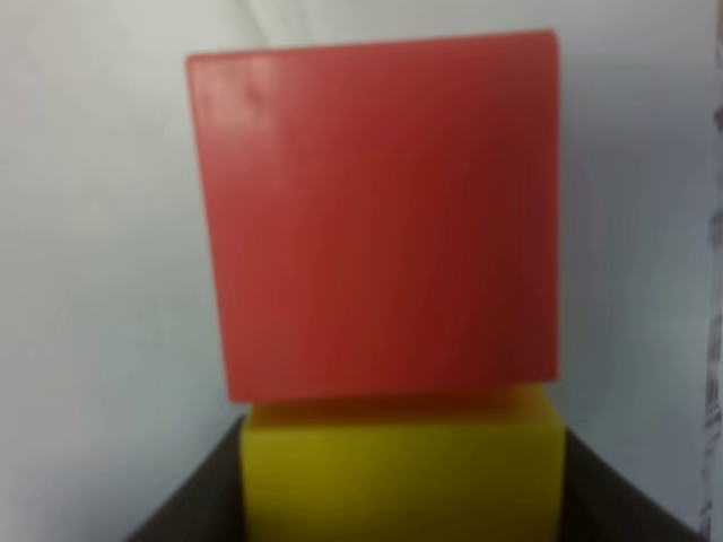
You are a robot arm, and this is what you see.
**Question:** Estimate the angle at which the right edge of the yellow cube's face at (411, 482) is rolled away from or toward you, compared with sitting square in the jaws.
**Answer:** 3° toward

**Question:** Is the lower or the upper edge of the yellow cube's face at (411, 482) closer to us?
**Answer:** upper

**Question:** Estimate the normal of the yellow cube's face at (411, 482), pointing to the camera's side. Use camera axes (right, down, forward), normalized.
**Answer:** (-0.02, 0.26, -0.97)

